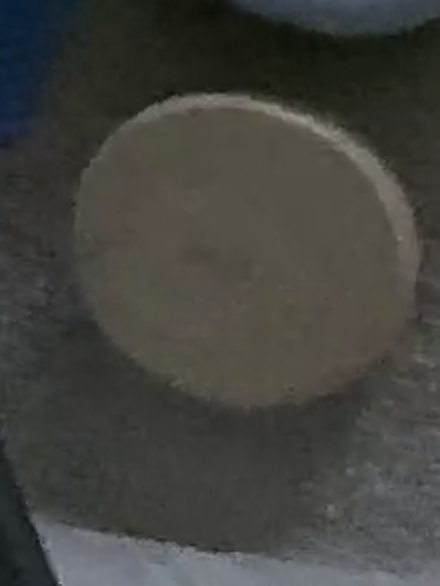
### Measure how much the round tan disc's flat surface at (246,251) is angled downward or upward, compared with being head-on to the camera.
Downward by 15°

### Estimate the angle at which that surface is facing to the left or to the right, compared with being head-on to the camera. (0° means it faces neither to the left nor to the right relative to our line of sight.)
To the left by 13°

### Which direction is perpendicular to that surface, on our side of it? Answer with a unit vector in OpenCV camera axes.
[-0.24, 0.28, -0.93]

